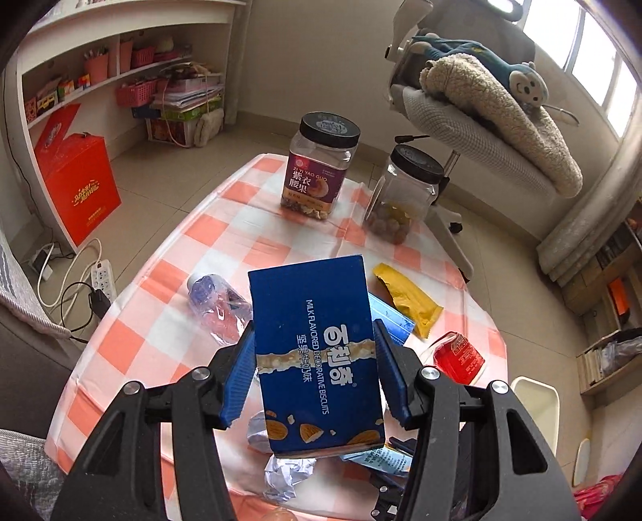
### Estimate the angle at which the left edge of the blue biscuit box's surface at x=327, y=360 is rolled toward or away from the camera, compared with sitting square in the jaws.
away by 1 deg

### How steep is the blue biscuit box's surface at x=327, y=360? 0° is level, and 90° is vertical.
21 deg

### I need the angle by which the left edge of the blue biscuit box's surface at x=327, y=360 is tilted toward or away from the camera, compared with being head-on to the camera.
toward by 2 deg

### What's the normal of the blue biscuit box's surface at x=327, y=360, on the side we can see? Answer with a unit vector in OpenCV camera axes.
[0.01, -0.37, -0.93]

